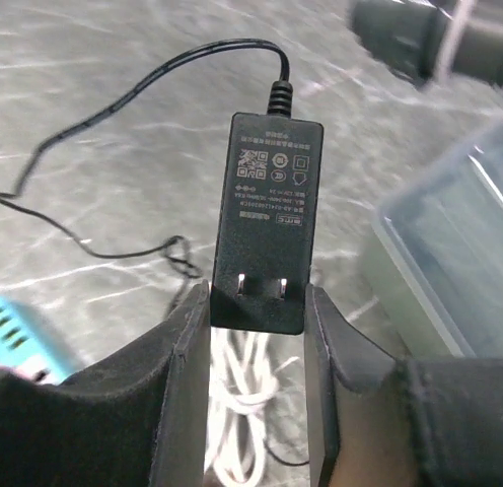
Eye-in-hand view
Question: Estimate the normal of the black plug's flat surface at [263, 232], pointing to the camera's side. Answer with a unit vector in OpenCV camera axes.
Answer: x=-0.03, y=-0.10, z=-0.99

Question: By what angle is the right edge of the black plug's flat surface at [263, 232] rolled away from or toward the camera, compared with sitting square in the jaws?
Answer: away from the camera by 3°

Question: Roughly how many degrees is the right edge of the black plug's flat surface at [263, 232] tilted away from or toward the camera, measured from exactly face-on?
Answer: 0°

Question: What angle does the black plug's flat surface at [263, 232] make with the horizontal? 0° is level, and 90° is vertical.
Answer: 14°

